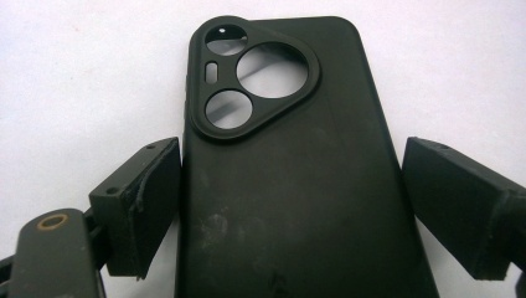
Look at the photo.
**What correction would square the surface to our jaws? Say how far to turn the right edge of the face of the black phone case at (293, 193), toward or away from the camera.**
Turn it away from the camera by 1 degree.

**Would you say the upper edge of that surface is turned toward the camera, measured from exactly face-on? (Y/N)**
N

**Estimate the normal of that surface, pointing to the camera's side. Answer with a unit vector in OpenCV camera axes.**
(-0.01, -0.40, -0.92)

